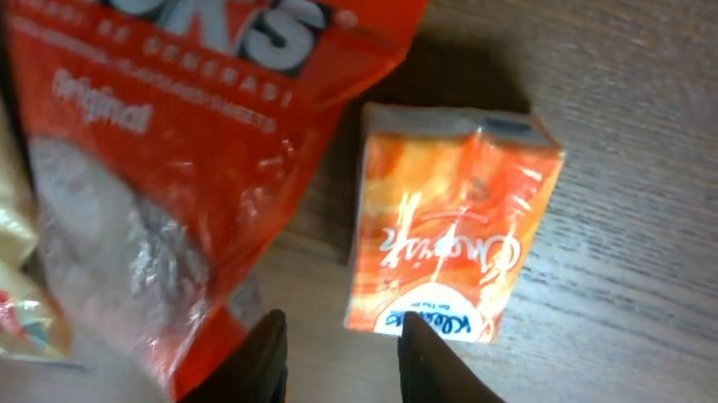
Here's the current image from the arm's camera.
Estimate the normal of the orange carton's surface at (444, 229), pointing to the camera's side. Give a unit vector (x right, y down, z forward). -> (0.00, 0.51, -0.86)
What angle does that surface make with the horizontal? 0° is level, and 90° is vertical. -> 5 degrees.
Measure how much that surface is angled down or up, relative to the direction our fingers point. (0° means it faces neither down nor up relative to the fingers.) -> 5 degrees down.
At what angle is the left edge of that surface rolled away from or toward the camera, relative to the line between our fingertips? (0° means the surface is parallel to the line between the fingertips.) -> 2 degrees away from the camera.
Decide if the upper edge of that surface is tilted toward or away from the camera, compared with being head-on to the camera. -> Toward the camera.
